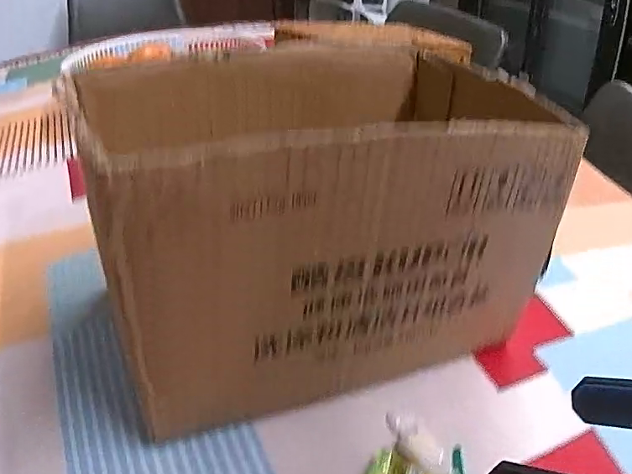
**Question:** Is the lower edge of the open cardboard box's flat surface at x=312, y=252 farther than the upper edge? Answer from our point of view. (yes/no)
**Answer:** Yes.

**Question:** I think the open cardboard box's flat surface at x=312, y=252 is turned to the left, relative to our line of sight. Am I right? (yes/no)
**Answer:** No.

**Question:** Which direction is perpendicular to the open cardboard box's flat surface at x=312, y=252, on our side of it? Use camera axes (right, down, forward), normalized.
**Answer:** (0.42, 0.54, -0.73)

